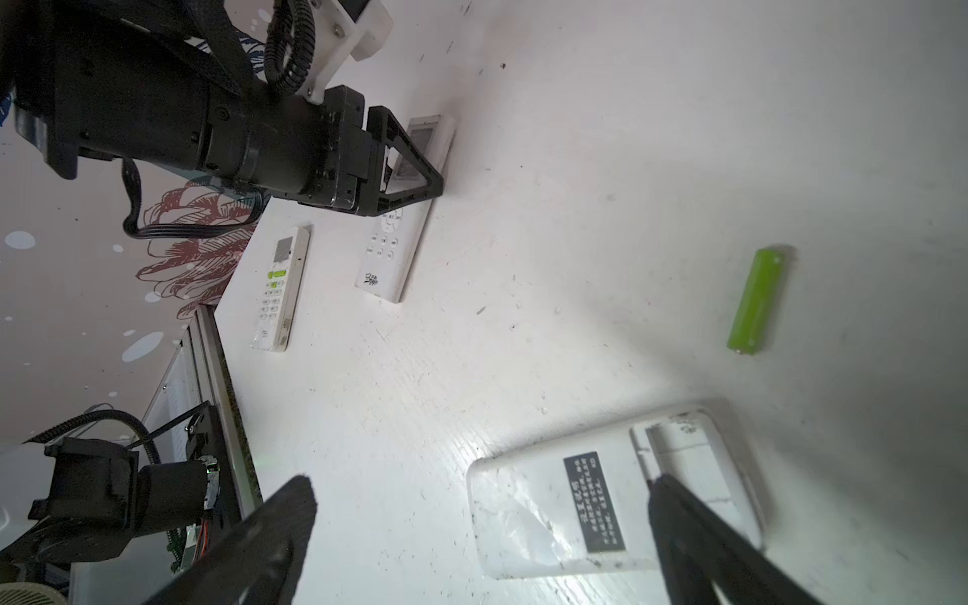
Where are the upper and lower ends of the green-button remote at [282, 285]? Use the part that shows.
[299, 222] and [265, 351]
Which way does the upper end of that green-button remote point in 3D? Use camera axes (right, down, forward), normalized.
[0.15, -0.97, 0.18]
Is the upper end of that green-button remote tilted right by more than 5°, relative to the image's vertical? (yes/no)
yes
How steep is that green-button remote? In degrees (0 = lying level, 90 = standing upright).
1°
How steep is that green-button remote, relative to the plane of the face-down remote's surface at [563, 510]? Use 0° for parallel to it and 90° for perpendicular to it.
1°
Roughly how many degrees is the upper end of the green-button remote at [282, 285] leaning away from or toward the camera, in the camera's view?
7° away
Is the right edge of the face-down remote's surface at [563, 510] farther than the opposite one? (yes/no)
no
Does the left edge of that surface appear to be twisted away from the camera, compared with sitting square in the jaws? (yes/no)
yes
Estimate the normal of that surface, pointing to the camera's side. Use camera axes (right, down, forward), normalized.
[-0.56, -0.22, -0.80]
